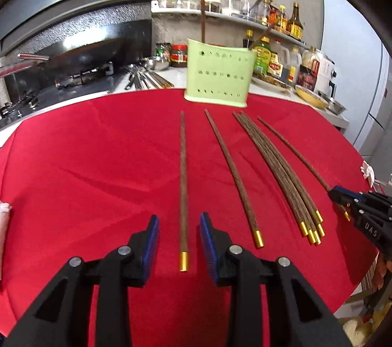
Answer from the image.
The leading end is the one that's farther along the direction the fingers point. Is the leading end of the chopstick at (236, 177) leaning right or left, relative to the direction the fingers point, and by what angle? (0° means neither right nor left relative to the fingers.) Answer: 5° left
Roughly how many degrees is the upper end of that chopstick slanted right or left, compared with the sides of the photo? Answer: 22° left
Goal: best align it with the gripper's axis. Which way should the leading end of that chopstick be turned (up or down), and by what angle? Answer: turn it 34° down
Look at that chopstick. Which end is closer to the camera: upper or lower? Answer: lower
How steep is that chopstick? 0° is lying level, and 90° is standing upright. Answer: 1°
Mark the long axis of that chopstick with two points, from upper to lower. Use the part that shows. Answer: (205, 109) and (260, 248)
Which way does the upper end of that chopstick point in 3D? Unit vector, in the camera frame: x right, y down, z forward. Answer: x=-0.15, y=-0.73, z=0.67
